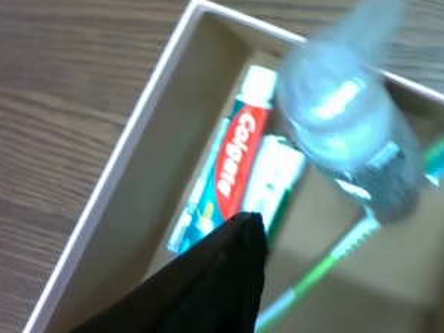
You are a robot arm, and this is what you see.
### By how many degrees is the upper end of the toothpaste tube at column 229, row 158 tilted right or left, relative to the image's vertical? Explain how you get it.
Ends: upper column 268, row 70; lower column 187, row 256
Result: Right by 24 degrees.

